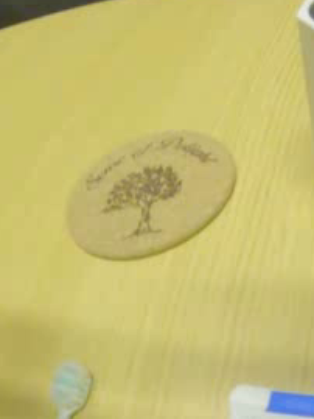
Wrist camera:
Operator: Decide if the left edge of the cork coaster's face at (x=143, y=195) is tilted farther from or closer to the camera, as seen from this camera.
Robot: farther
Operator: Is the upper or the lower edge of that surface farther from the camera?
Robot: upper
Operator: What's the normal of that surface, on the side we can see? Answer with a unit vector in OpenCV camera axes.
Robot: (-0.33, -0.64, -0.70)
